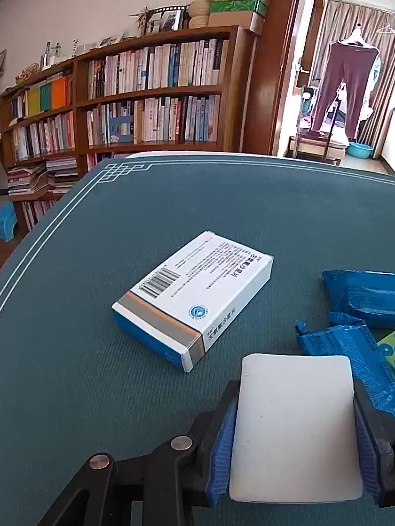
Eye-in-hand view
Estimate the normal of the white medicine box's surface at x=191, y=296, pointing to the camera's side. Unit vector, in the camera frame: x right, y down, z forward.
[-0.07, -0.77, -0.63]

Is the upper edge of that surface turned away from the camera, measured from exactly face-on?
Yes.

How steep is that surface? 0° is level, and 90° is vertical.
1°.

